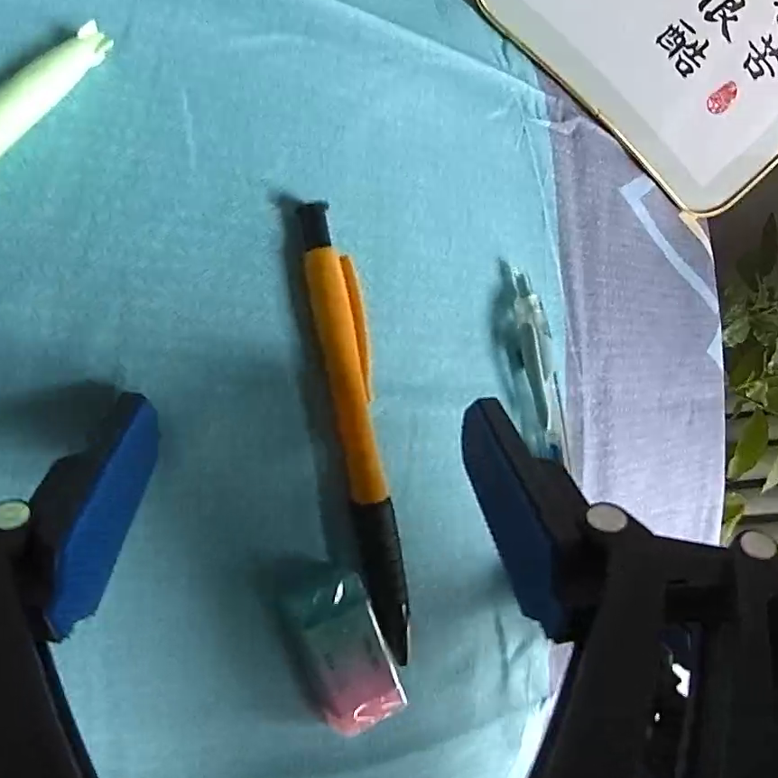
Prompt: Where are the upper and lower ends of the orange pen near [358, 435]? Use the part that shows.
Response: [316, 202] and [399, 665]

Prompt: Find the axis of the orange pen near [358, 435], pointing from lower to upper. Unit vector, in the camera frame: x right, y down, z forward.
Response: x=-0.18, y=-0.98, z=-0.04

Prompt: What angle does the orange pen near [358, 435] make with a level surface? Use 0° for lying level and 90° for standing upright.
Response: 0 degrees.

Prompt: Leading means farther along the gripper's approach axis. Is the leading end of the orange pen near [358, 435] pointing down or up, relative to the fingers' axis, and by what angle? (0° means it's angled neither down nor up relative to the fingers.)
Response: Up by 63 degrees.

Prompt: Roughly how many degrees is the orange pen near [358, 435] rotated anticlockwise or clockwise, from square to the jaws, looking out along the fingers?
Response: Anticlockwise by 11 degrees.

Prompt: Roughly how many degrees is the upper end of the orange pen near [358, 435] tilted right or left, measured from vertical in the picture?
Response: Left by 10 degrees.

